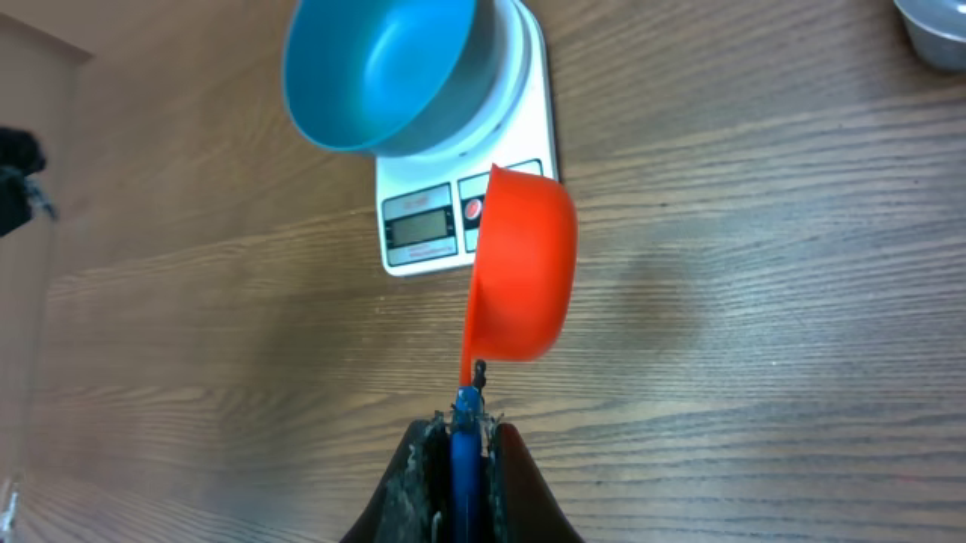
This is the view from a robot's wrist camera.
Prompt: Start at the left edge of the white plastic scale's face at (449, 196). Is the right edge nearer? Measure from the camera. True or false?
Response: True

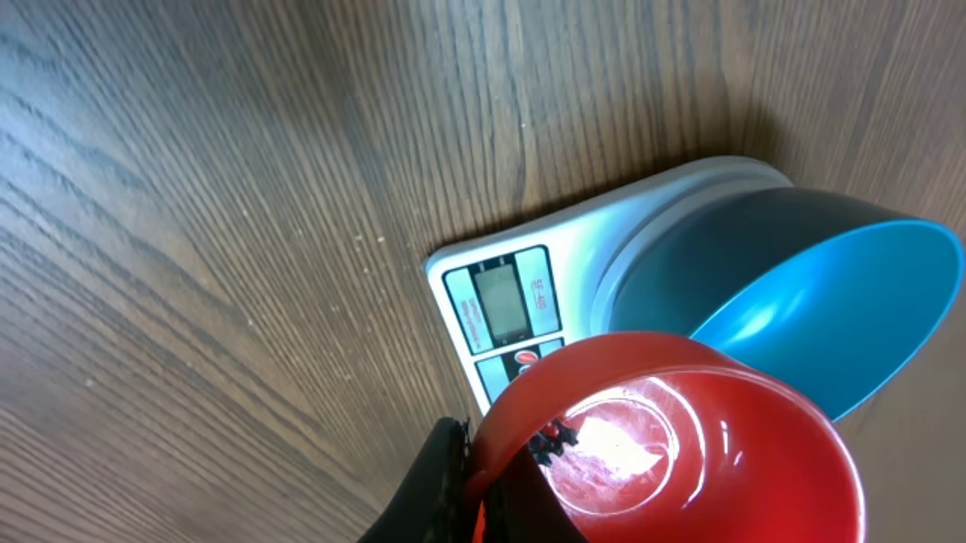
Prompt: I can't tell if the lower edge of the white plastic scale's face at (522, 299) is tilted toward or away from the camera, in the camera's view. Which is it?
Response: Away from the camera

